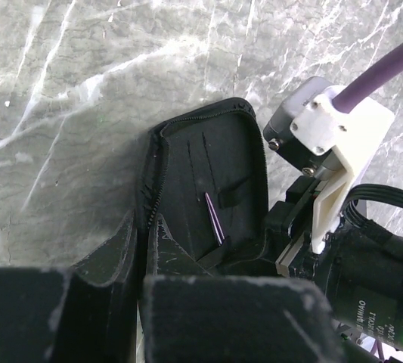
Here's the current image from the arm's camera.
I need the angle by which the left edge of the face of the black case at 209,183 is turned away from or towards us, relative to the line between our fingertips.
Towards by 33°
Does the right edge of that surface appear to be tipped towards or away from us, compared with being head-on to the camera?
Away
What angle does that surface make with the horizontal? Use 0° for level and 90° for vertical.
2°
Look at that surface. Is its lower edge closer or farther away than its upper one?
Farther away
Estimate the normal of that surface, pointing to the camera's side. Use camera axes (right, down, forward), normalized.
(0.65, 0.20, -0.73)
